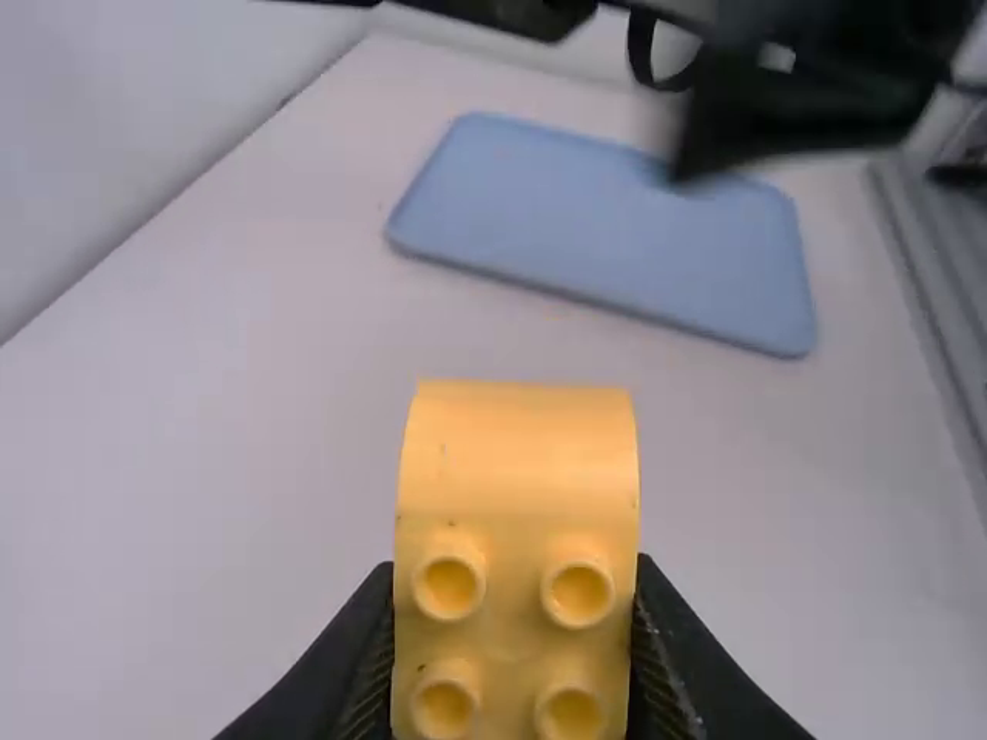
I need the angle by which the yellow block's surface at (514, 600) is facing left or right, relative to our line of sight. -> Right by 2°
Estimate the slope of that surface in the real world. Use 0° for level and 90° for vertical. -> 44°
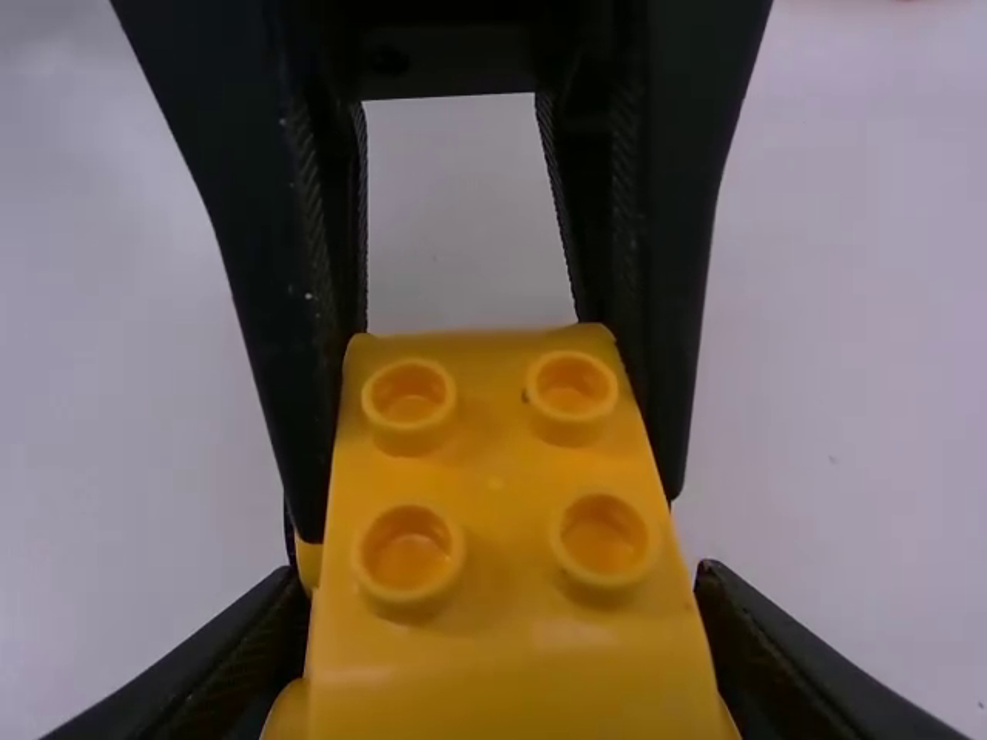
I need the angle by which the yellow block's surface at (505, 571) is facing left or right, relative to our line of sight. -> Right by 5°
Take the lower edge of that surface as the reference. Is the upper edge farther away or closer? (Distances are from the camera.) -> Farther away
